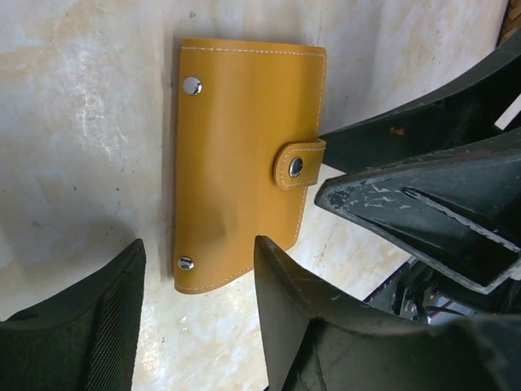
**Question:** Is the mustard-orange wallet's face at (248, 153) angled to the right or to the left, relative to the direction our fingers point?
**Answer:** right

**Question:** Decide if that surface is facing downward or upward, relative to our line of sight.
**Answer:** down

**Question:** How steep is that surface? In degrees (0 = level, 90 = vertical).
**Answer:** 2°

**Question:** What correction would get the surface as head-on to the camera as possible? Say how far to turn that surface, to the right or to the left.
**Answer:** turn it 45° left

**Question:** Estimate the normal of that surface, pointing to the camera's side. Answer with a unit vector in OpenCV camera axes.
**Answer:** x=0.71, y=0.32, z=-0.63

